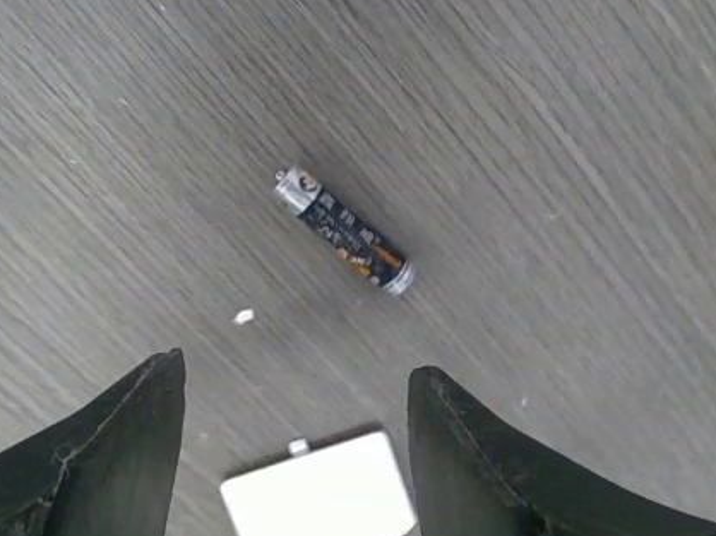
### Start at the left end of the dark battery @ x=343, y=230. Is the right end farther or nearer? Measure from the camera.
Farther

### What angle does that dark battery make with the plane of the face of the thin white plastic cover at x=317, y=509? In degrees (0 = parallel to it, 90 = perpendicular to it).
4°

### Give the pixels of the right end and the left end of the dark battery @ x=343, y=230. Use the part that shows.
x=407, y=288 and x=278, y=173

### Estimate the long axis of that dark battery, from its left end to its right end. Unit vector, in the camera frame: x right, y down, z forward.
[0.71, 0.63, 0.31]

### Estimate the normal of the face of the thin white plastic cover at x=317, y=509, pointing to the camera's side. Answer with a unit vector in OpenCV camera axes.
[0.12, 0.22, -0.97]

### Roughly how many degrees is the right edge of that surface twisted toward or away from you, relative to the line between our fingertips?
Away by 3°

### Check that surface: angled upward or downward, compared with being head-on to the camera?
Down

